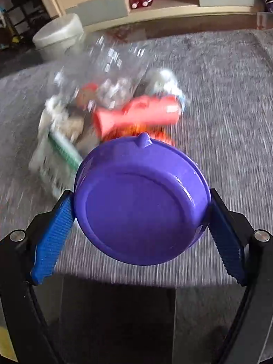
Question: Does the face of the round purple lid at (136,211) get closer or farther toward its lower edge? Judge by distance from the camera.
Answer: Farther.

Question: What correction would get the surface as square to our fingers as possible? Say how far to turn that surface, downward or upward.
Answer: Turn it downward by 7°.

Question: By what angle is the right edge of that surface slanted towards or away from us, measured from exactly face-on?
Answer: Towards us by 7°.

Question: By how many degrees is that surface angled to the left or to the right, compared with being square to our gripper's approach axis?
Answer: To the left by 6°.

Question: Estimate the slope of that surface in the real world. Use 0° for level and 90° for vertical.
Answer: 45°.

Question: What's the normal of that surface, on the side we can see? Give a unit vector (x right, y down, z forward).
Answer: (-0.11, 0.32, -0.94)

